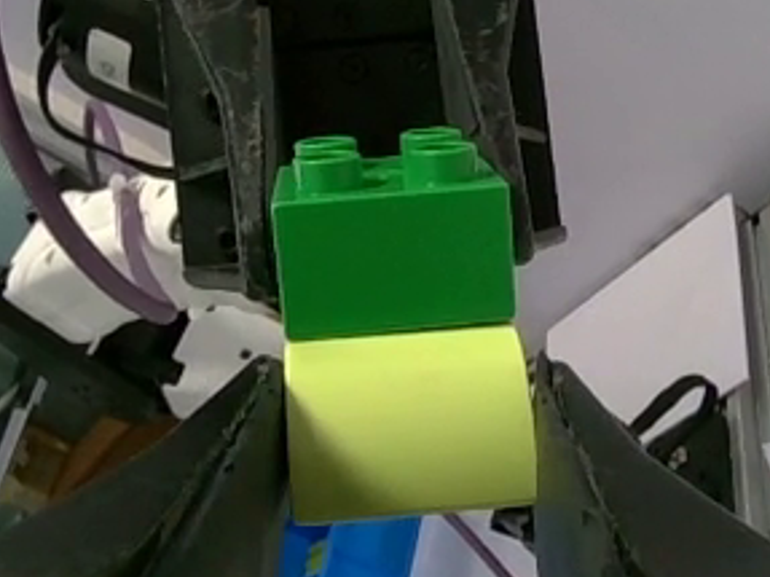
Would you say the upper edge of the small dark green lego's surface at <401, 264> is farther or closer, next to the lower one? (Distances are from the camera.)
closer
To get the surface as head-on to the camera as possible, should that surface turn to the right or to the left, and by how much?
turn it 2 degrees to the right
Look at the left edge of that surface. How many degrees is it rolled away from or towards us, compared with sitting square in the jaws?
1 degree towards us
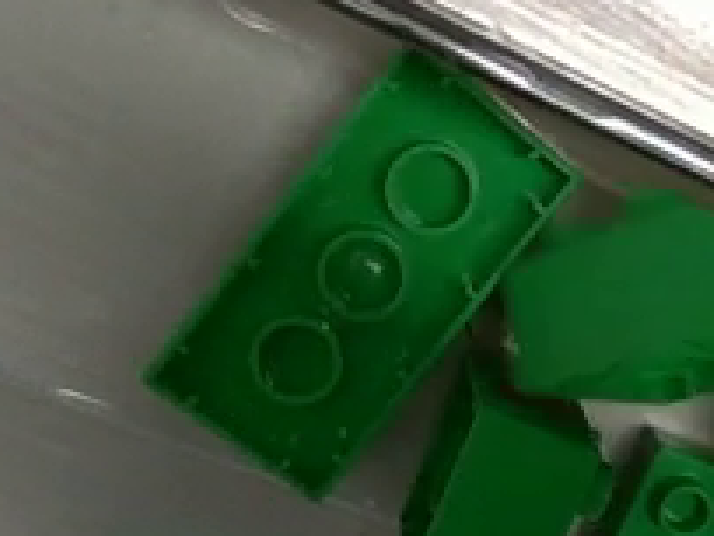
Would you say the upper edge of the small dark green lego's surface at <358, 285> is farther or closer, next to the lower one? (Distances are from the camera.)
closer
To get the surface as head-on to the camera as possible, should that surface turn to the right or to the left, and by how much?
turn it 4 degrees to the right
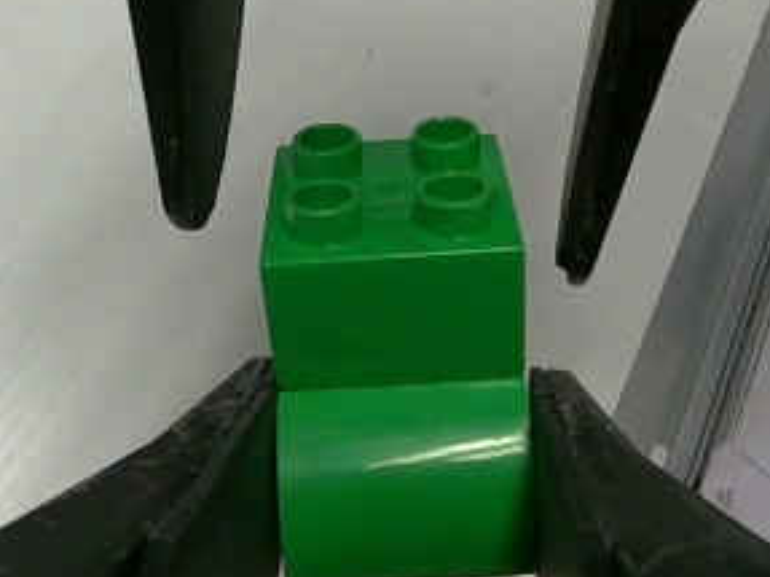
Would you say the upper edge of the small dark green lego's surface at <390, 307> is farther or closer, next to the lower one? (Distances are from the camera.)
closer
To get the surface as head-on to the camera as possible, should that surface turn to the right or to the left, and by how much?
turn it 2 degrees to the left
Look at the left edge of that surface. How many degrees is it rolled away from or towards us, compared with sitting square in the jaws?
5 degrees towards us
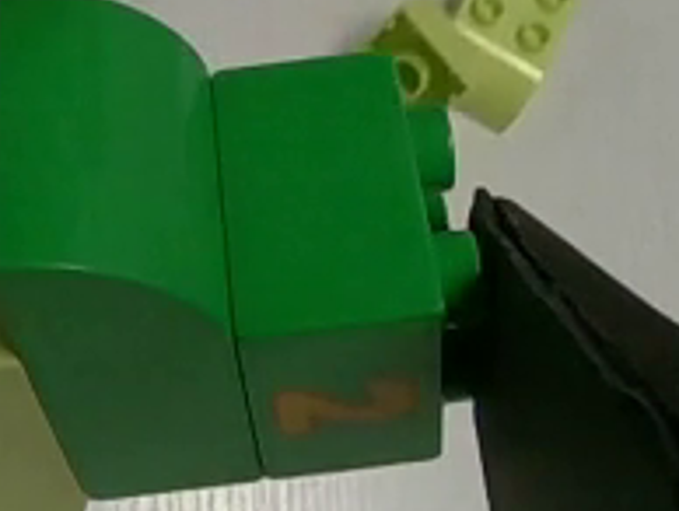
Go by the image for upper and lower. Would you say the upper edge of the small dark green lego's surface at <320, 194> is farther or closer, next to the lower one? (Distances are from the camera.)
farther
